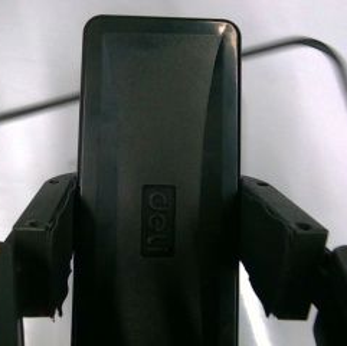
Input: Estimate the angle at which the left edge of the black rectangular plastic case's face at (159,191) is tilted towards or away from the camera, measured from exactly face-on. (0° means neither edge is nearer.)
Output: 4 degrees towards
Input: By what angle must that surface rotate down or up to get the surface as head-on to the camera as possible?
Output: turn it 1 degree down
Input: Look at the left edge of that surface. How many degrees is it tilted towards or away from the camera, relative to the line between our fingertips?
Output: 3 degrees away
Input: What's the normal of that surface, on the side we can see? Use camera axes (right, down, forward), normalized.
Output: [0.11, -0.08, -0.99]
